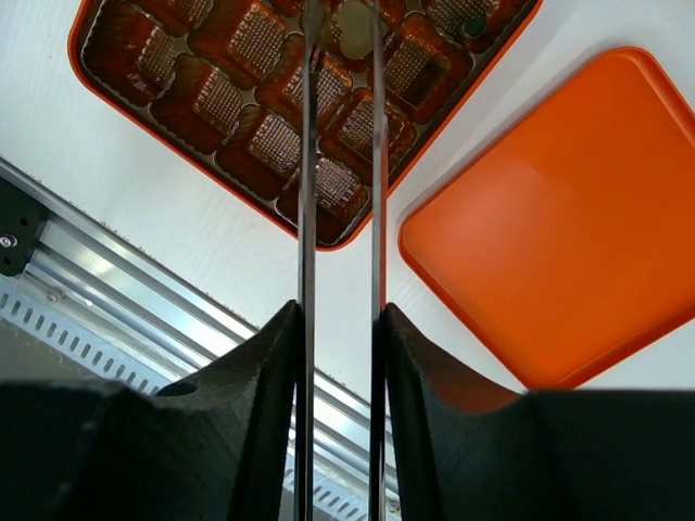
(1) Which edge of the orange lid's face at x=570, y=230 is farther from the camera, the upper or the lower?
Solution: The lower edge.
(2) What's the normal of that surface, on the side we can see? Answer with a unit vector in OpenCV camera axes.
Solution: [-0.10, 0.39, -0.91]
